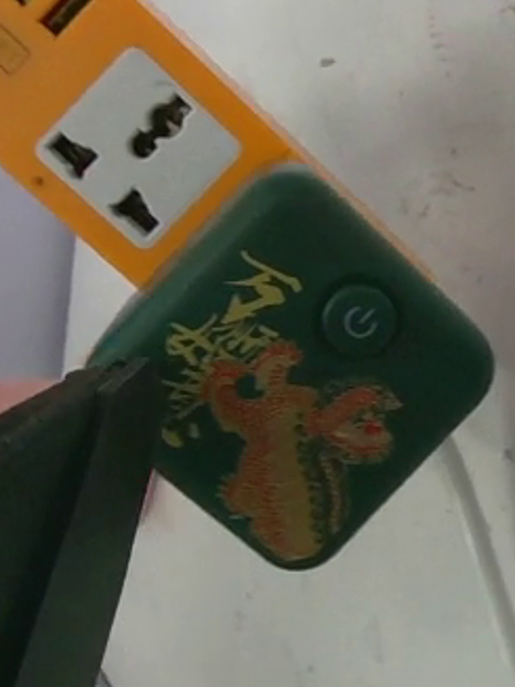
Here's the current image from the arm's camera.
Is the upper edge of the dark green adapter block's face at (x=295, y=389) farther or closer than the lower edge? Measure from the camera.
closer

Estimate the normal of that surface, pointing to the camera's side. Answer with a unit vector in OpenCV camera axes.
x=-0.06, y=0.27, z=-0.96

